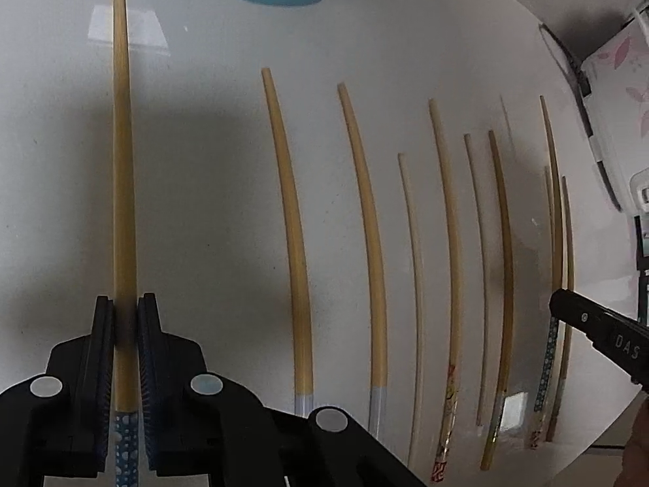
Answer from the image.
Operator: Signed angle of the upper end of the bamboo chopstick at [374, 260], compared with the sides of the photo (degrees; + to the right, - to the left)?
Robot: -5
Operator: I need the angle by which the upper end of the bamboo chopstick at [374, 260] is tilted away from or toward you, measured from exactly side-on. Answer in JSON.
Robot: {"direction": "away", "degrees": 7}
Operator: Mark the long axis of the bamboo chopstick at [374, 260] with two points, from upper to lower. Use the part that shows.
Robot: [341, 83] and [375, 439]
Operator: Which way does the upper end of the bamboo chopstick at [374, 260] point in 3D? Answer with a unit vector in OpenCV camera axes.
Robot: (-0.11, -0.98, 0.16)
